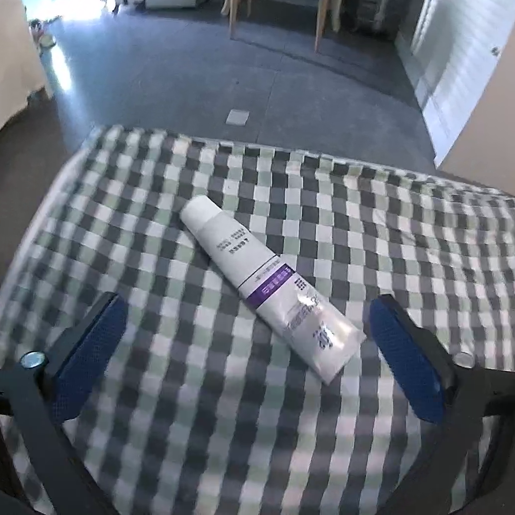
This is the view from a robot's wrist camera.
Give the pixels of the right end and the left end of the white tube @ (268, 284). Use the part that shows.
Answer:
(350, 362) and (187, 203)
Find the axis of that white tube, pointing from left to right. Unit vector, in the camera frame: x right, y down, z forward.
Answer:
x=0.71, y=0.70, z=-0.12
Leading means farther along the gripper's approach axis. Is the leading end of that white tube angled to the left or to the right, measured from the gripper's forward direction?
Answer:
left
